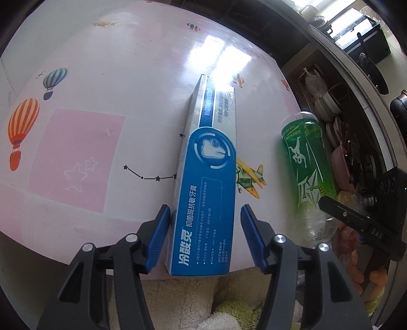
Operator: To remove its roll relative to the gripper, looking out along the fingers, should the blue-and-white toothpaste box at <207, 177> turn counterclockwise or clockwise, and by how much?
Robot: Turn it 7 degrees counterclockwise.
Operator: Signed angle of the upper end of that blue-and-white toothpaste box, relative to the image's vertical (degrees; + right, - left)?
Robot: 6
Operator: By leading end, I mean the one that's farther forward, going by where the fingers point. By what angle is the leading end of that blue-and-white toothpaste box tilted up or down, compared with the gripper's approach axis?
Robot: 54 degrees up.
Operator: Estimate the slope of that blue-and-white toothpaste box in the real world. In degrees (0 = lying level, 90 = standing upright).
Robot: 0 degrees.
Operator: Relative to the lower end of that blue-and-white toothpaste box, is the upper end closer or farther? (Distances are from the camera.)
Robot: Farther.
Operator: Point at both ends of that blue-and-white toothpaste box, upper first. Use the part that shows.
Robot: <216, 75> and <196, 278>
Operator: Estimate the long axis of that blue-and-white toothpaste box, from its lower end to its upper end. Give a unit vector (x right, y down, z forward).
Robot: [0.10, -0.91, 0.39]
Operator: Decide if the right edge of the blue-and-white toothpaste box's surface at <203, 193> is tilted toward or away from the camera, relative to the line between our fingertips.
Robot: Away.
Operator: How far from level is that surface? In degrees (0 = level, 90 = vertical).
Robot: 4 degrees.
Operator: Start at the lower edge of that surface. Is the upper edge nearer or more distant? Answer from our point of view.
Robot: More distant.
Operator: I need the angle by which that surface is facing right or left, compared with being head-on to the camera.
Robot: 20 degrees right.
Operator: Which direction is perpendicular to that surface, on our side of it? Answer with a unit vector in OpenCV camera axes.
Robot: [0.34, -0.34, -0.88]
